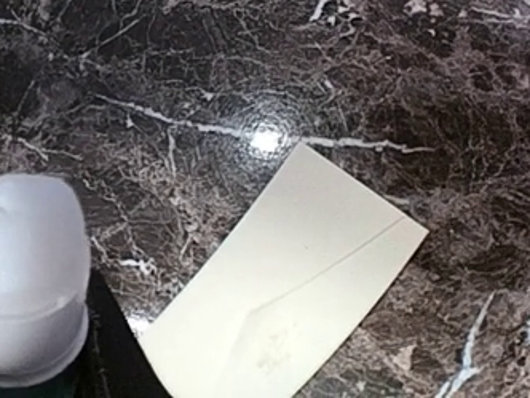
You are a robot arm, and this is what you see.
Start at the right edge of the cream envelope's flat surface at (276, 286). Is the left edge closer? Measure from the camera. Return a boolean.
false

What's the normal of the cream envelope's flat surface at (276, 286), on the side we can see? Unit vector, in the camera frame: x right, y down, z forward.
[-0.31, -0.19, -0.93]

